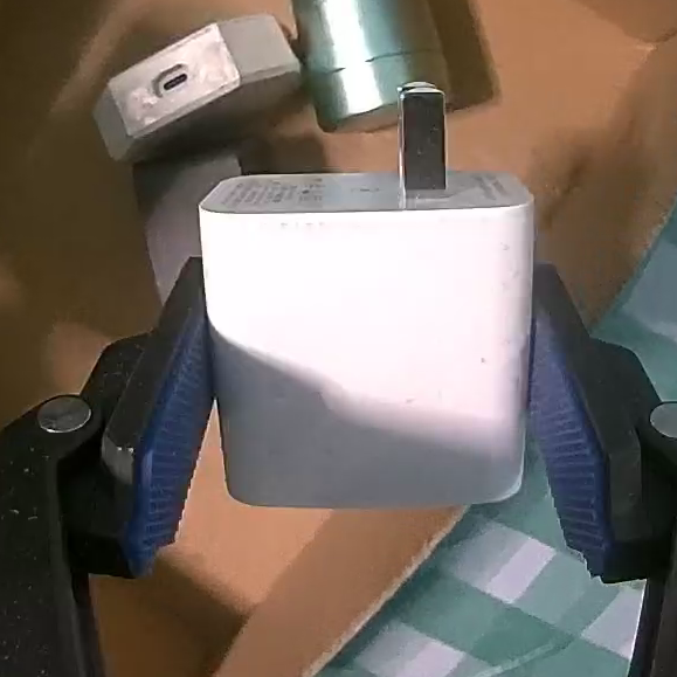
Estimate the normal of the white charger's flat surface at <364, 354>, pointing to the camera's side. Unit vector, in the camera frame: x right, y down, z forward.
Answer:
[-0.07, 0.39, -0.92]
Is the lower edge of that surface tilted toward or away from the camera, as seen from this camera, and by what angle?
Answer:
24 degrees away from the camera
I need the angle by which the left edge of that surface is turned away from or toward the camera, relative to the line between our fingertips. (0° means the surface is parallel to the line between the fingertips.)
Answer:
2 degrees away from the camera
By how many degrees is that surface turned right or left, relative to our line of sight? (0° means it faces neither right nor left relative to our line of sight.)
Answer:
2 degrees left
